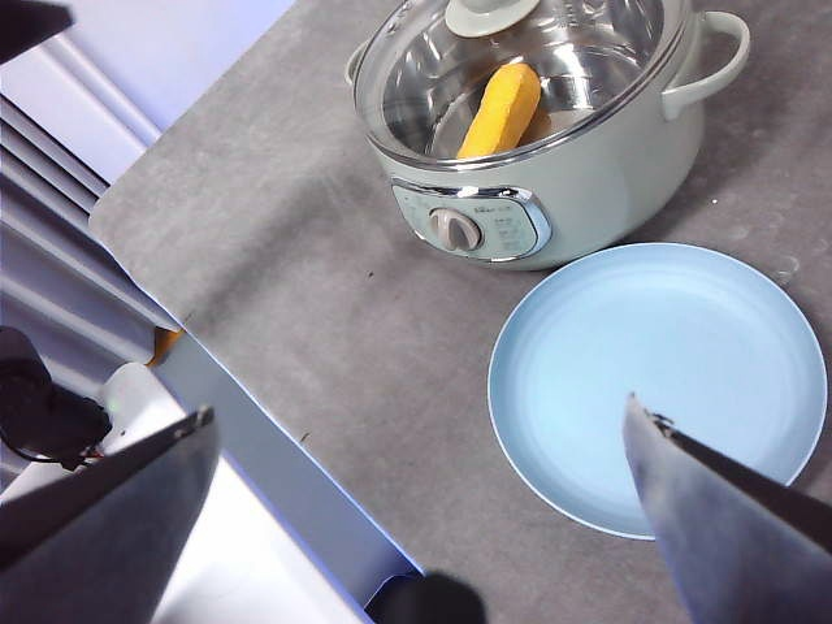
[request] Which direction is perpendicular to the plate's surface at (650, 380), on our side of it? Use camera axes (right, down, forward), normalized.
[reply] [-0.38, -0.50, -0.78]
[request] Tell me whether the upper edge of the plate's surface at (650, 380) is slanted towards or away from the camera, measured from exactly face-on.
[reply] away from the camera
